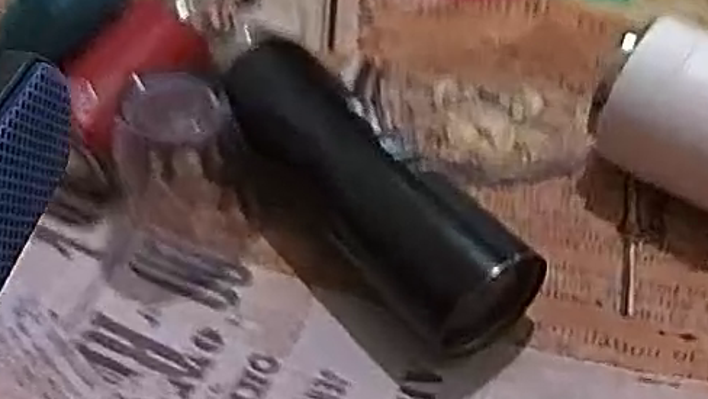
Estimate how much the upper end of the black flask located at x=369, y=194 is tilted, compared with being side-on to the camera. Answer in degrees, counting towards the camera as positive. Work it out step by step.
Ends: upper x=235, y=49; lower x=509, y=331
Axis, lower to upper (right, down, forward): [-0.59, -0.65, 0.48]
Result: -30
